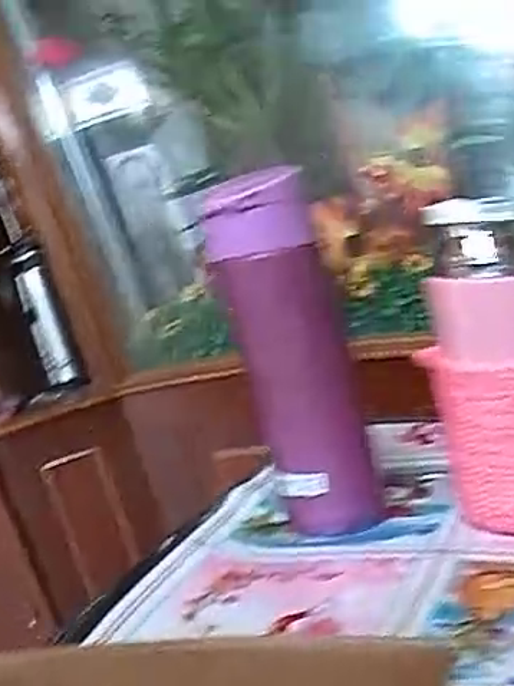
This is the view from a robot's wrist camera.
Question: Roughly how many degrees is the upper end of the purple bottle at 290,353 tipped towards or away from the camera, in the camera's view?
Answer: 7 degrees towards the camera

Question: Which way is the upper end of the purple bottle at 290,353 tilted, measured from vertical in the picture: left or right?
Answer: left

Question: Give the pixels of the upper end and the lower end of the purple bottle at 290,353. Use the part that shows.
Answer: 223,179 and 345,533

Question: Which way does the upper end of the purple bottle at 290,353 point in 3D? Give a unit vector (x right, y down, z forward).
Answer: (-0.29, -0.95, -0.09)

